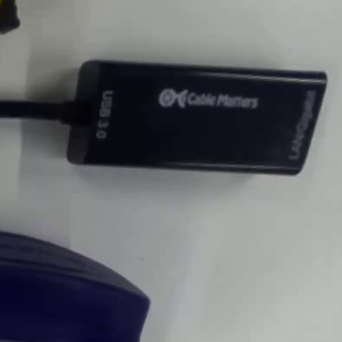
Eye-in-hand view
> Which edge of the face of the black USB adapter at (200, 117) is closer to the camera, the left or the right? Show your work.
Normal (right, down, forward): (0.41, 0.12, -0.90)
Result: left
